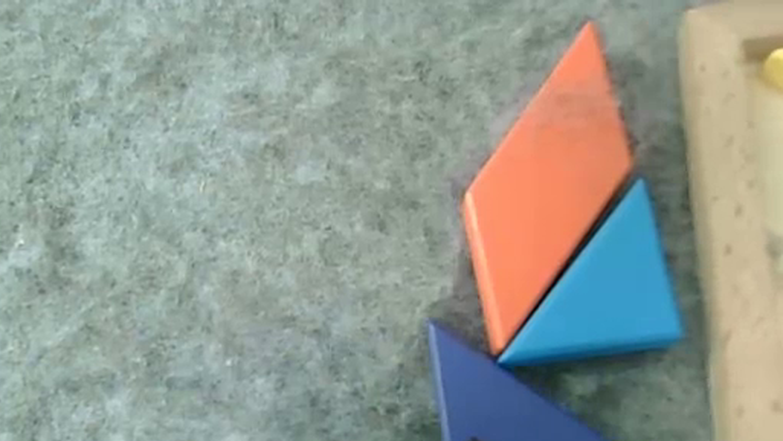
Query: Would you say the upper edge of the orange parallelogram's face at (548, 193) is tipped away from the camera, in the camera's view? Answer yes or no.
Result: Yes
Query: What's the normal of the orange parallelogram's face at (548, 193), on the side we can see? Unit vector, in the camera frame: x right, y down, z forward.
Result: (-0.13, -0.42, -0.90)
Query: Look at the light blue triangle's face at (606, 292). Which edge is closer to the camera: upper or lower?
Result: Lower
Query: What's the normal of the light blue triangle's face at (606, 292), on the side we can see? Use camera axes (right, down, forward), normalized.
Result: (-0.11, -0.43, -0.90)
